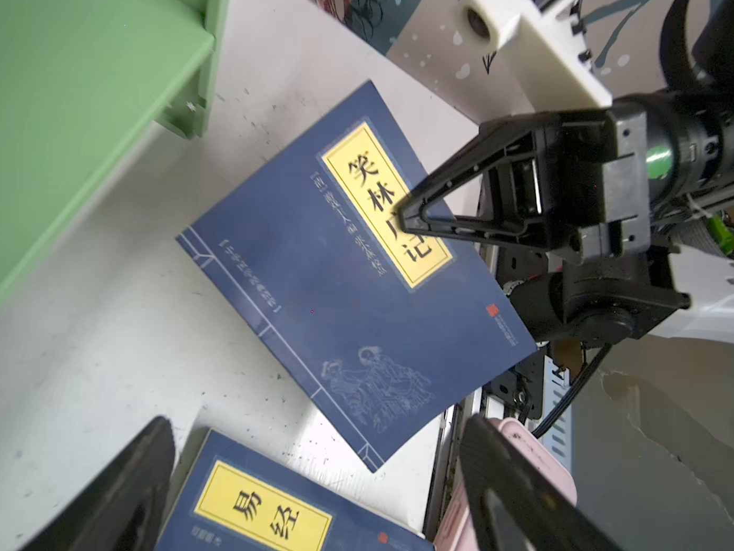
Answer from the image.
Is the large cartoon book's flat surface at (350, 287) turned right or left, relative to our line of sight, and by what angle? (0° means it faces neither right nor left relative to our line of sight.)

right by 12 degrees

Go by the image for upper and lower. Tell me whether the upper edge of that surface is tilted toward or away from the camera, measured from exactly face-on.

toward

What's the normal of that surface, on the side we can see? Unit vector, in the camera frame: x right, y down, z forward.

[0.25, 0.28, -0.93]

